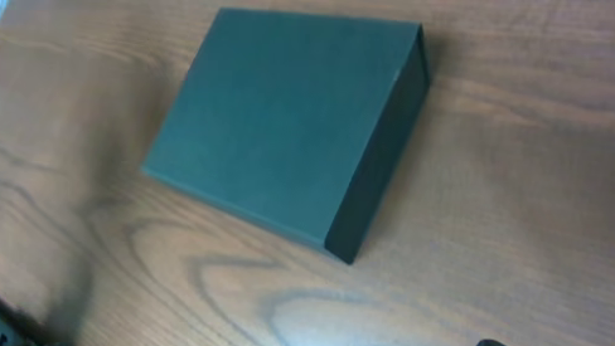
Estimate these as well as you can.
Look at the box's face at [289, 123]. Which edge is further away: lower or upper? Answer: Upper
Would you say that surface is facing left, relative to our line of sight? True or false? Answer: True
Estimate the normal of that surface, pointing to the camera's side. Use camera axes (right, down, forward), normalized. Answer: (-0.35, -0.35, -0.87)
